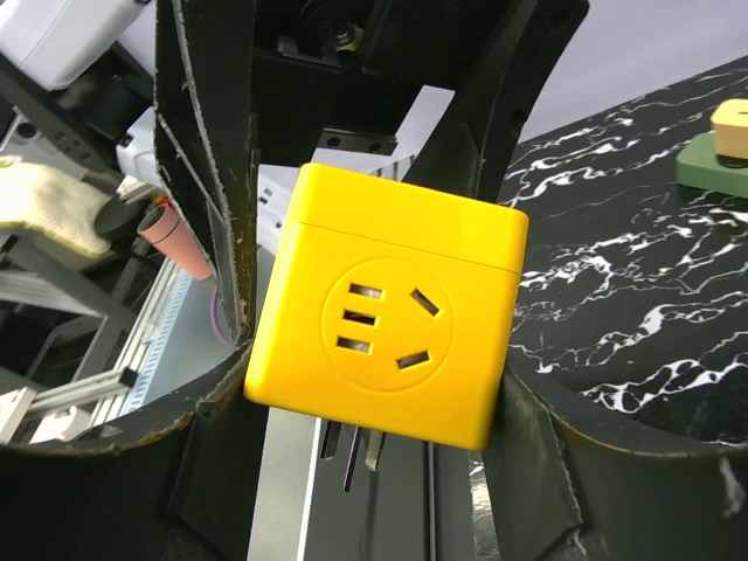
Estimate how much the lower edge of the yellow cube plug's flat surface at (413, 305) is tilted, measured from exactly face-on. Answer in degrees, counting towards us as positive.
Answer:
4
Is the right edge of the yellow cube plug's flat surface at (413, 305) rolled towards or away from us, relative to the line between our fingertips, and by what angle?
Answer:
3° away.
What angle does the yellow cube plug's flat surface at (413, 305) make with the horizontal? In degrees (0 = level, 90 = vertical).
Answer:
46°.
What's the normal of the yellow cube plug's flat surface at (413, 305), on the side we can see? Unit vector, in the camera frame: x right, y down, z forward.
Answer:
(0.04, -0.12, -0.99)
